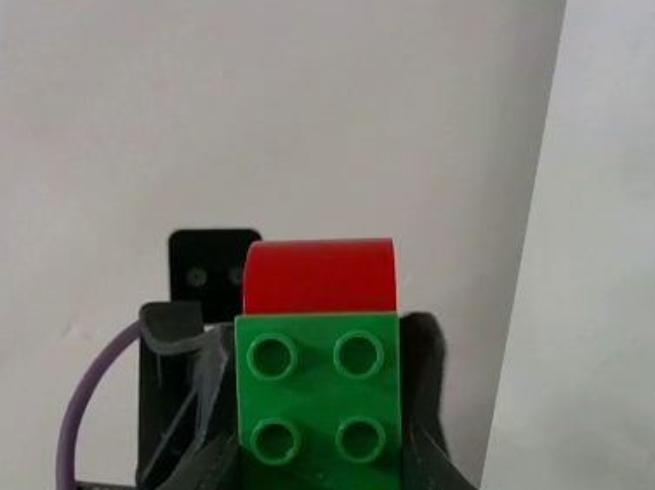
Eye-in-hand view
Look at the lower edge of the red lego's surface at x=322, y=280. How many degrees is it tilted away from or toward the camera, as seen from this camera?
35° toward the camera.
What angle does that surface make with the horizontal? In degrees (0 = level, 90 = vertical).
80°.
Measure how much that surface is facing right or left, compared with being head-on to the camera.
1° left.
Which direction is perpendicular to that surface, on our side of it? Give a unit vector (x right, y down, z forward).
(-0.01, -0.61, -0.79)
